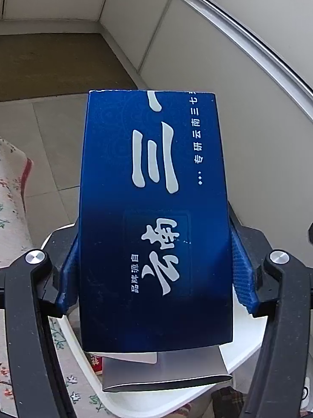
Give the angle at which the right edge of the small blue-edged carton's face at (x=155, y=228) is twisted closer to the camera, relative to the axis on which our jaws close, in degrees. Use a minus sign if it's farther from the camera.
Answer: -8
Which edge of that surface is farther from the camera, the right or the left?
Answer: the right edge
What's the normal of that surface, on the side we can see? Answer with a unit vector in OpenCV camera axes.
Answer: [0.15, -0.14, -0.98]
